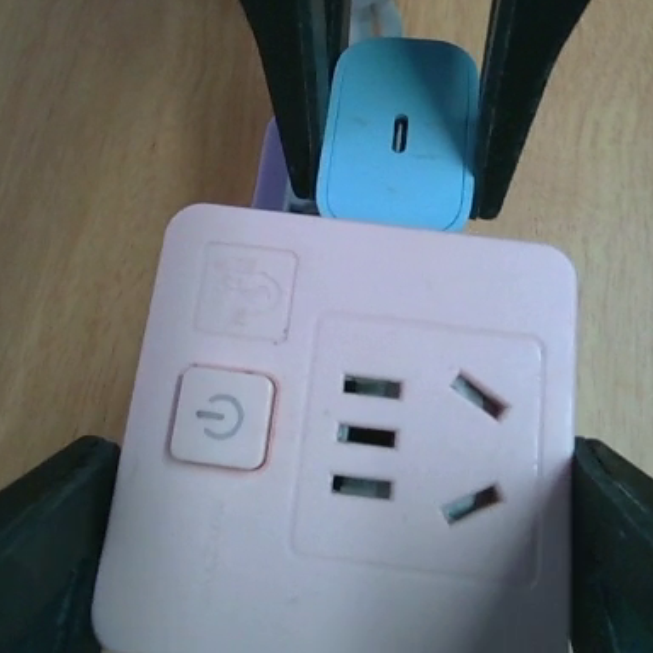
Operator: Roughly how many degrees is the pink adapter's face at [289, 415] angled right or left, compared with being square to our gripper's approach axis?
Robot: Right by 1 degree.
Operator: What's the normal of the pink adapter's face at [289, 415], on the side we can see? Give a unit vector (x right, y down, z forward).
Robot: (-0.01, -0.16, -0.99)
